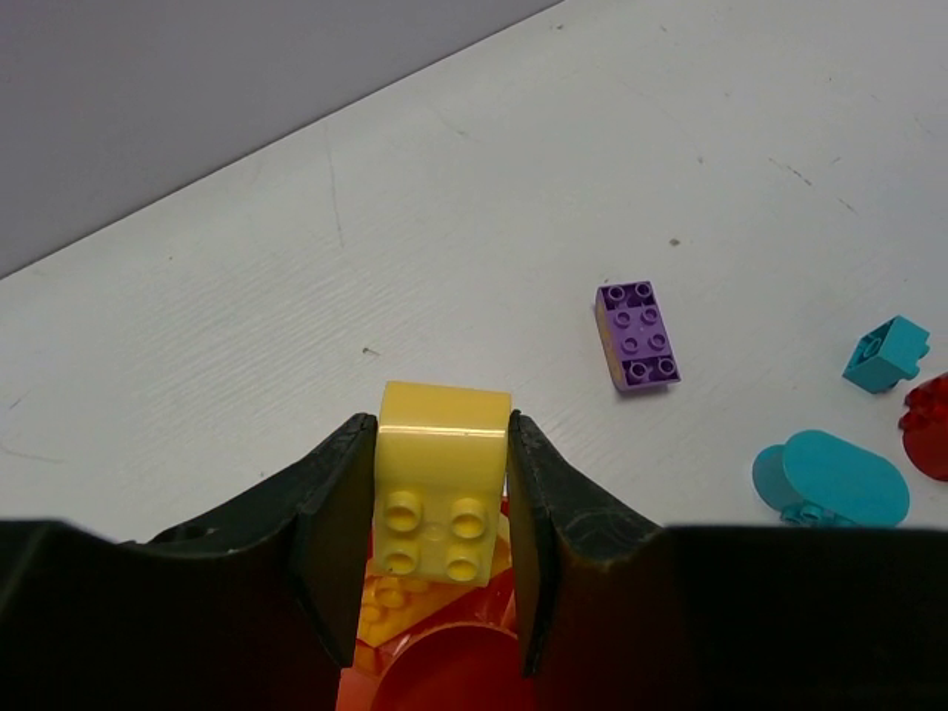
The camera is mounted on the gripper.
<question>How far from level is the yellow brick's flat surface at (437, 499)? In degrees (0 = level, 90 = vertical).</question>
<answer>45 degrees.</answer>
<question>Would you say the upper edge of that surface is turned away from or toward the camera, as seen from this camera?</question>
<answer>Toward.</answer>
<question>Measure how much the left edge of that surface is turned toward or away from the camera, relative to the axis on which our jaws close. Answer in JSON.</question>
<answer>{"direction": "none", "degrees": 0}</answer>
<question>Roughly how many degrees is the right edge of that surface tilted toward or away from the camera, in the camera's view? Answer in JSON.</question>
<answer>{"direction": "toward", "degrees": 3}</answer>
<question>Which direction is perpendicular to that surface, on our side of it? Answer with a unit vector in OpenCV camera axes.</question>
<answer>x=0.01, y=0.38, z=-0.93</answer>
